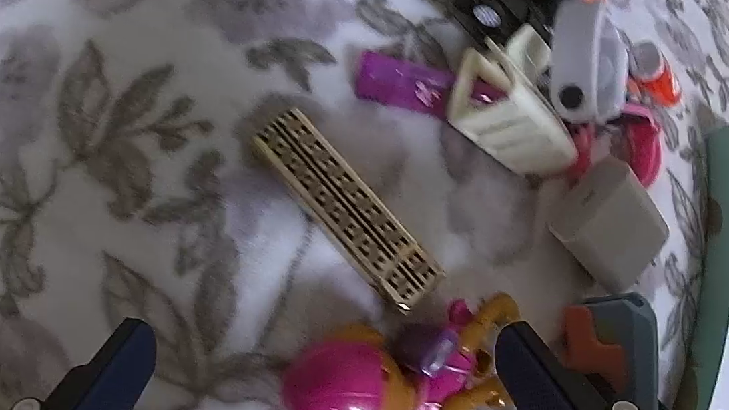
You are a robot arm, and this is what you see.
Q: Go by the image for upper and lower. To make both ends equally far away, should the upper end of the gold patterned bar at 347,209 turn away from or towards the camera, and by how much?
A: turn it 1 degree towards the camera
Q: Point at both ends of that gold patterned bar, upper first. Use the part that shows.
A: 270,121 and 423,298
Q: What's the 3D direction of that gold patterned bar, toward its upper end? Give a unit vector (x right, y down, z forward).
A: x=-0.65, y=-0.76, z=0.00
